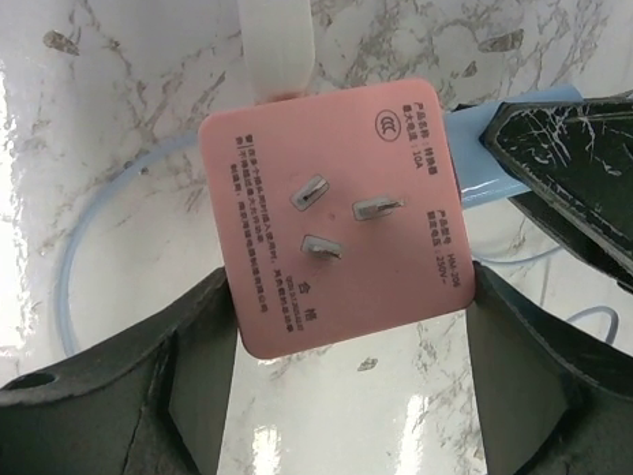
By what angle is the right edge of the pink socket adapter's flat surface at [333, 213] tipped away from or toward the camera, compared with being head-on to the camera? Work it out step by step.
Normal (right, down, forward): x=0.06, y=0.08, z=-0.99
Result: away by 5 deg
